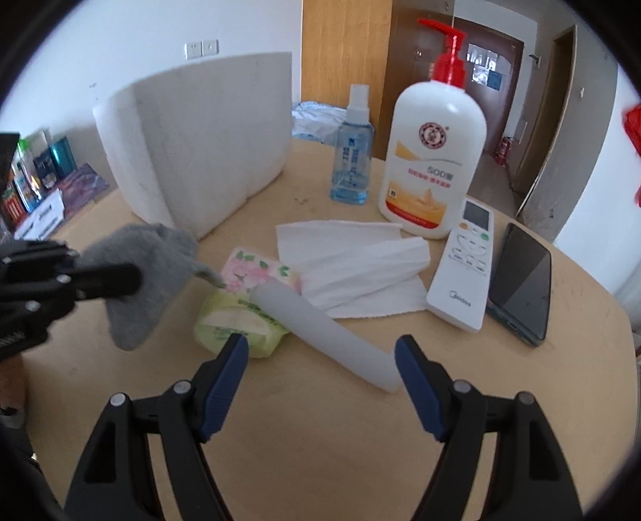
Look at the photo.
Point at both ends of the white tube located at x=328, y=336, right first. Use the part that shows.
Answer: x=401, y=384 and x=257, y=284
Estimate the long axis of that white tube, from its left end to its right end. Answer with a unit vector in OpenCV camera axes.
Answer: x=0.82, y=0.54, z=-0.19
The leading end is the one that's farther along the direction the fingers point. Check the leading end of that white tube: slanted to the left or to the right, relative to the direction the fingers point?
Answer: to the left
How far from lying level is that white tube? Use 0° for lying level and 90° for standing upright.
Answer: 12°
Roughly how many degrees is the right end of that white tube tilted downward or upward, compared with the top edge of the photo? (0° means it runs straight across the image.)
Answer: 34° downward
